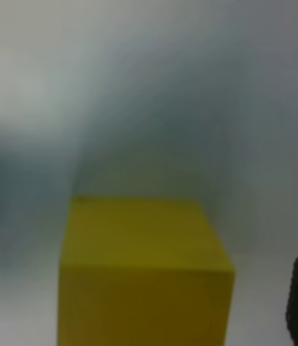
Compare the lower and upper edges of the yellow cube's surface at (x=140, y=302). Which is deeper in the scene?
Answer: The lower edge.
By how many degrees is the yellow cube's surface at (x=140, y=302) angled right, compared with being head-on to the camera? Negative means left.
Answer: 9
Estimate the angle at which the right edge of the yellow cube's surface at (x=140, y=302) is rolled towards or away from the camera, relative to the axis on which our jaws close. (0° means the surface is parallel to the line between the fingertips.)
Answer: Away from the camera by 2 deg.
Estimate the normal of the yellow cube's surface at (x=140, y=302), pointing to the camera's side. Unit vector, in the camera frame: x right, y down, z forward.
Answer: [0.15, 0.25, -0.96]
